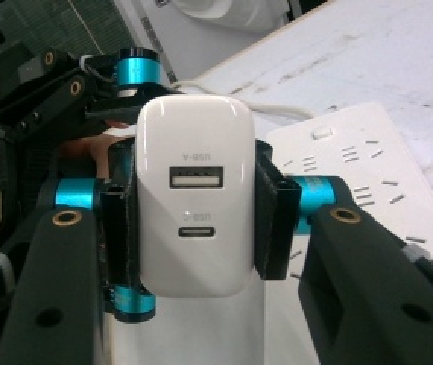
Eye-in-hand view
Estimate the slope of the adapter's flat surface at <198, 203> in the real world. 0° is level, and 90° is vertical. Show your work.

Normal (right, down, forward): [0.15, 0.03, -0.99]
Up: [-0.37, -0.75, -0.55]
Result: 63°

